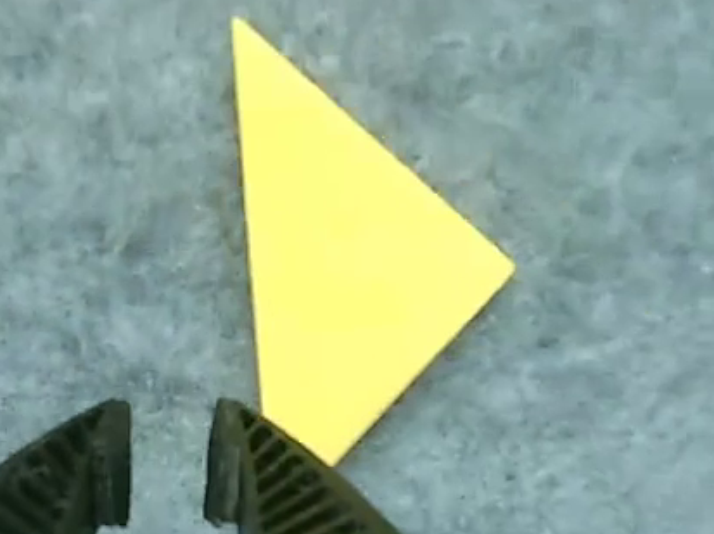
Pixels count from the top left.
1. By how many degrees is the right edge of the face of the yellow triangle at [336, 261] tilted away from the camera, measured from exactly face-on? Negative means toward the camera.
6
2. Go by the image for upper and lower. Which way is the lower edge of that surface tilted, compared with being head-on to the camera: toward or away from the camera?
away
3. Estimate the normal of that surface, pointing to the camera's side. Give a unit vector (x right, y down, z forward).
[0.13, 0.15, -0.98]
